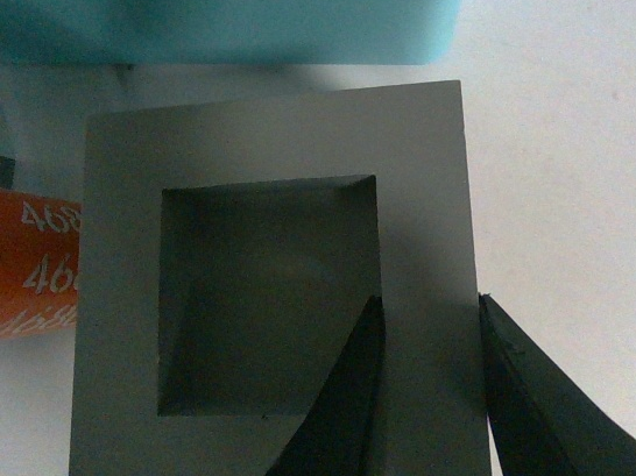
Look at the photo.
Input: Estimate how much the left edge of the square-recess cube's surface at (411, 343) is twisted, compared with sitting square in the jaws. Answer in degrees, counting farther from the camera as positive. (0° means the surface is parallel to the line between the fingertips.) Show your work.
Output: Normal (right, down, forward): (-0.23, -0.09, -0.97)
Line between the fingertips: (0.99, 0.02, -0.11)
Result: 7
